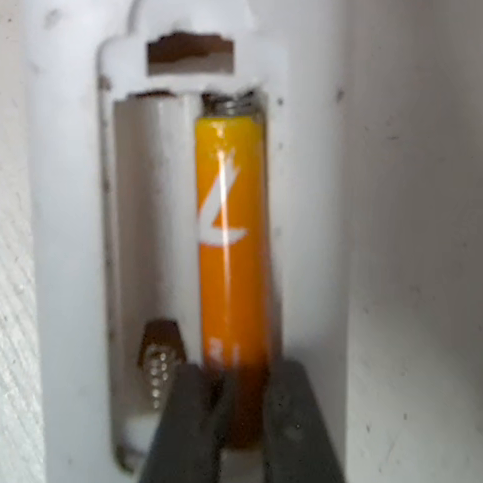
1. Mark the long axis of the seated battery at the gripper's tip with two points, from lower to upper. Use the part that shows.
(x=248, y=449) and (x=224, y=95)
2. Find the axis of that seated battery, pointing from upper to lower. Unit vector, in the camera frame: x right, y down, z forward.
[0.07, 0.93, 0.36]
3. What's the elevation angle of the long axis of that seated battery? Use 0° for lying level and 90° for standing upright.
19 degrees
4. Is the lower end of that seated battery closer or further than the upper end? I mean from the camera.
further
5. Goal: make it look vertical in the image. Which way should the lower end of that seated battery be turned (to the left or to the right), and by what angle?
turn it 4 degrees to the left
